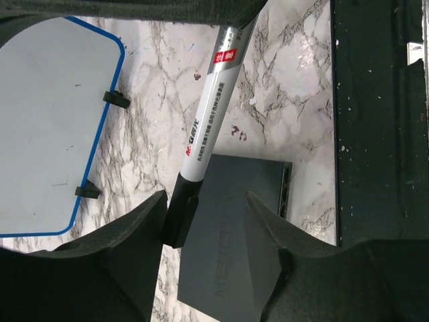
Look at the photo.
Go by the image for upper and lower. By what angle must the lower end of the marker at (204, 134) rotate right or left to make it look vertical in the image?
turn it right by 16 degrees

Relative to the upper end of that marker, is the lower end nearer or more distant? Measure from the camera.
more distant

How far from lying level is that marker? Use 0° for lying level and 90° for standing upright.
14 degrees

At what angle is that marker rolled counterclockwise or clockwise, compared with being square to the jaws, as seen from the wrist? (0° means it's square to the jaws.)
clockwise by 17 degrees

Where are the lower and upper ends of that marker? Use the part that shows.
(171, 247) and (241, 11)

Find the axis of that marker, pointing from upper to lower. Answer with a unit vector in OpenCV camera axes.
[-0.28, 0.84, 0.47]

